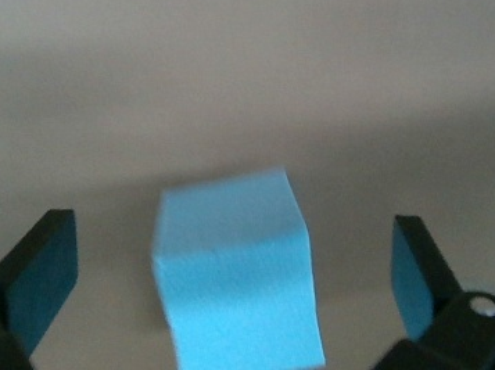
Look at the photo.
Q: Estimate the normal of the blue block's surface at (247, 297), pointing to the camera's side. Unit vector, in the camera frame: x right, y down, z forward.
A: (0.07, 0.39, -0.92)
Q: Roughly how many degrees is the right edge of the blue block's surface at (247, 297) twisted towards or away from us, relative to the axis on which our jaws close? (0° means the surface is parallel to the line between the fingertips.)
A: 6° away
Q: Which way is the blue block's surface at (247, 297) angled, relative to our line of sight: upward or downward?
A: down
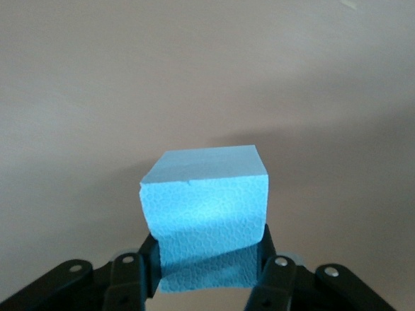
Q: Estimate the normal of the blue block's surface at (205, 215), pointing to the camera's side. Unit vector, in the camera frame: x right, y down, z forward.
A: (-0.04, 0.33, -0.94)
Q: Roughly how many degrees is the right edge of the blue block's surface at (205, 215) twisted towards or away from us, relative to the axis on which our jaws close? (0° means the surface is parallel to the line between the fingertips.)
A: 2° away
